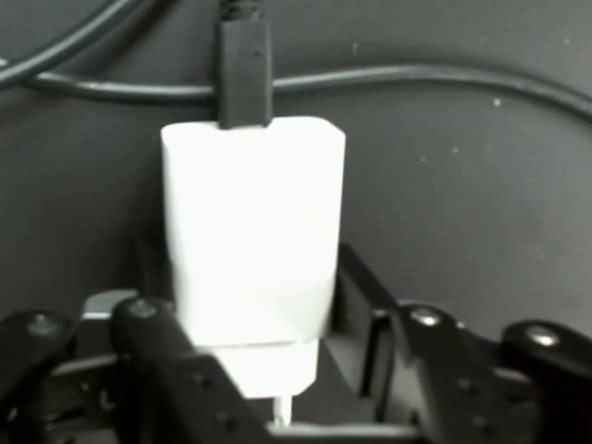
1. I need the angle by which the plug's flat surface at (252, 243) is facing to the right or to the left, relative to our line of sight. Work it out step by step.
Normal (right, down, forward): (0.25, 0.29, -0.92)
Result: 12 degrees to the right
